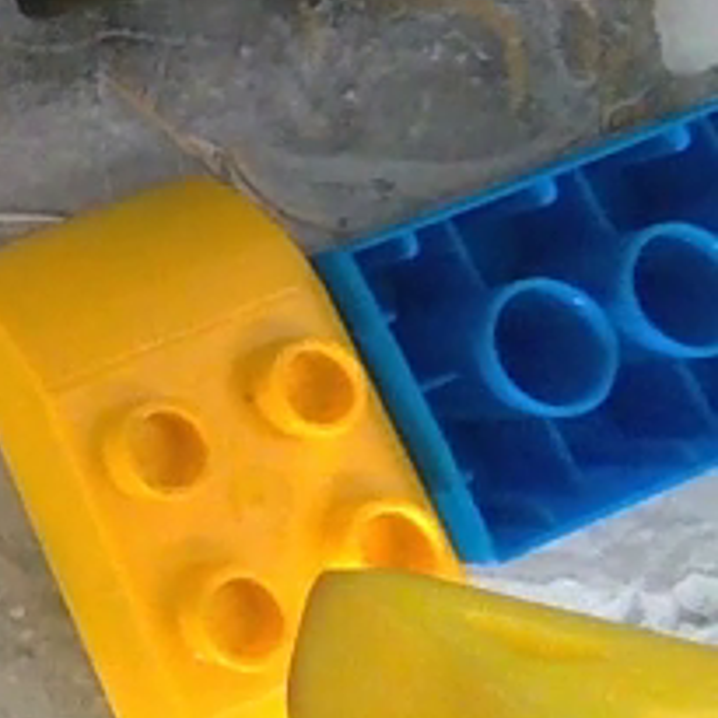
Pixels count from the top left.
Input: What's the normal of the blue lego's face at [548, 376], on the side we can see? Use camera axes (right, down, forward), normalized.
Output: [0.46, -0.18, -0.87]
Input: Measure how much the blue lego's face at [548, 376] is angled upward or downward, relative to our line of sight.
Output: 12° up
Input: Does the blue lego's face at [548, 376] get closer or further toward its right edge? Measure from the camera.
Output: further
